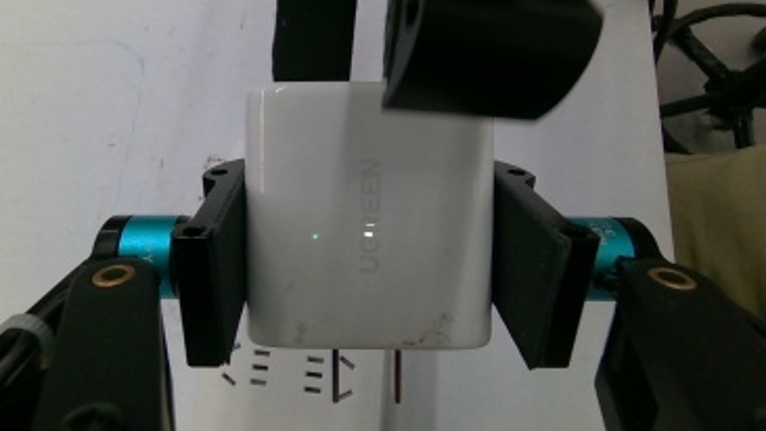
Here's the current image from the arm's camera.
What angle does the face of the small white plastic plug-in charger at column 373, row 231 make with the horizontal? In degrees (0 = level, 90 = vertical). 22 degrees
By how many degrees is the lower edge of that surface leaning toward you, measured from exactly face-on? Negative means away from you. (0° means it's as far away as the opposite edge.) -7
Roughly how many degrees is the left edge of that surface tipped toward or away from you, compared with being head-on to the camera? Toward by 3 degrees
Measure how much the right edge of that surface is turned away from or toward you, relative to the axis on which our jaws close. Toward by 4 degrees
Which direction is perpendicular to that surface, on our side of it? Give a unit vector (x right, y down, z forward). [0.06, 0.09, -0.99]
